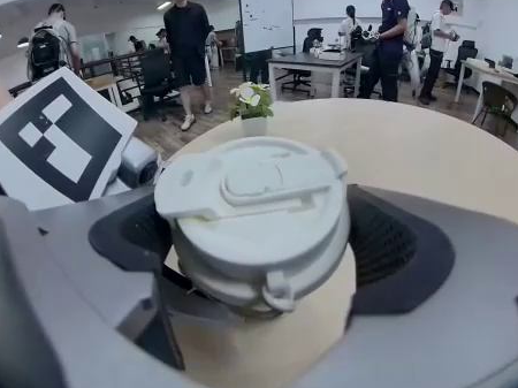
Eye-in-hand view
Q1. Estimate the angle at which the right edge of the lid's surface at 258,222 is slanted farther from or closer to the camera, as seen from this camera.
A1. Closer to the camera by 2°

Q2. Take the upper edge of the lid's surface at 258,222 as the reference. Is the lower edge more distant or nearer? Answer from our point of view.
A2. Nearer

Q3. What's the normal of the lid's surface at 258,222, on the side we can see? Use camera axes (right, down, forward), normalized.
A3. [-0.03, -0.36, -0.93]

